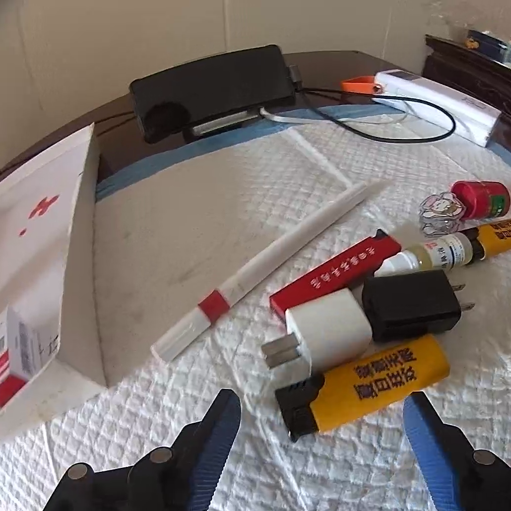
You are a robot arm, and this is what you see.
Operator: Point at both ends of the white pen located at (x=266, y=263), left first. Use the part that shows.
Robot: (x=157, y=359) and (x=382, y=177)
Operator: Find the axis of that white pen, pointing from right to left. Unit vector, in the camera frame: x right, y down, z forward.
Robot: [-0.72, 0.57, -0.39]
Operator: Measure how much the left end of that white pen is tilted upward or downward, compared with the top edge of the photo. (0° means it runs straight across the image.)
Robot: 39° downward
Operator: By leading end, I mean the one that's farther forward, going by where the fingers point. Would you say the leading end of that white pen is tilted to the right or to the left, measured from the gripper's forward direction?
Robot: To the right
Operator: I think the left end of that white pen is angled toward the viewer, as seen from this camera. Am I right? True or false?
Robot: True
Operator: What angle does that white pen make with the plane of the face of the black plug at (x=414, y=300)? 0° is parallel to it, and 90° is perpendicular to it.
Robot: 2°
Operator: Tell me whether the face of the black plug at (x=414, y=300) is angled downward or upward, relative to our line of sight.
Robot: Upward
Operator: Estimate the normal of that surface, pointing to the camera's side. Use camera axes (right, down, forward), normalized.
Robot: [-0.10, -0.68, -0.73]
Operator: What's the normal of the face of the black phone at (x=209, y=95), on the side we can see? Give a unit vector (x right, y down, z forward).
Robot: [0.32, 0.26, -0.91]
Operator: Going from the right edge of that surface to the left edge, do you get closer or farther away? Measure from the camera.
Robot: Closer
